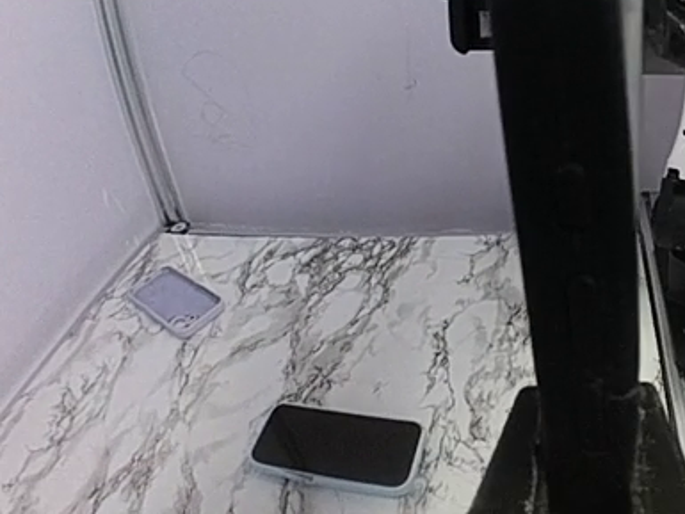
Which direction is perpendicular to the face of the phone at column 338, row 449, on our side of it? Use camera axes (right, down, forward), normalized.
(-0.25, -0.78, -0.57)
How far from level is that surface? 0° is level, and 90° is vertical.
2 degrees.
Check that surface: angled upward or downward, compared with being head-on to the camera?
Up.
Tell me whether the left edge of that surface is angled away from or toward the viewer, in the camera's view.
Away.
